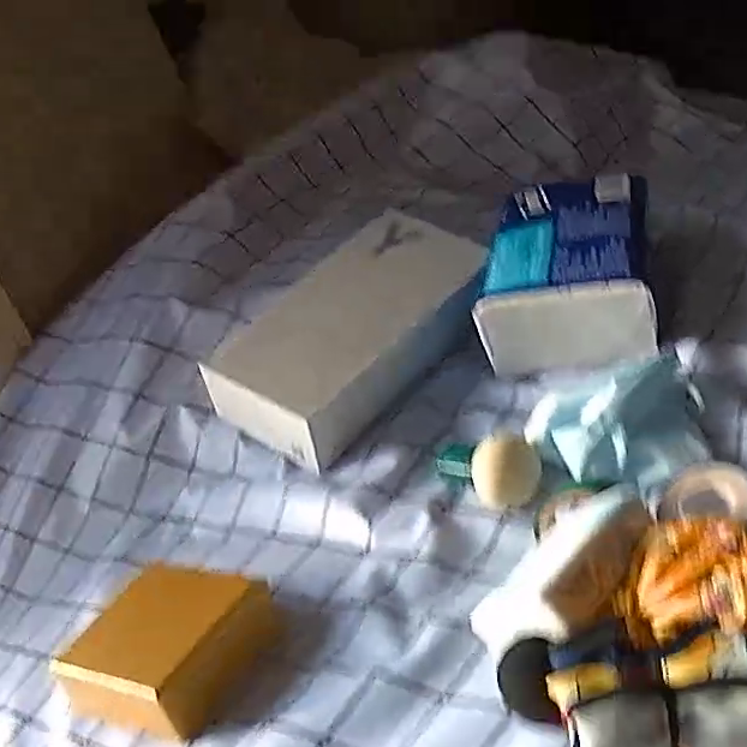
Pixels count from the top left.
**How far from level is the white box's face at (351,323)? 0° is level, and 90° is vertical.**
27 deg

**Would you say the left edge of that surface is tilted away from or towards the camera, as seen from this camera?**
away

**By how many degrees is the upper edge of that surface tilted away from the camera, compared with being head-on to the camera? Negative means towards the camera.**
46

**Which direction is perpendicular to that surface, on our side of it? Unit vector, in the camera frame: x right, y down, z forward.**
x=-0.11, y=-0.67, z=-0.74

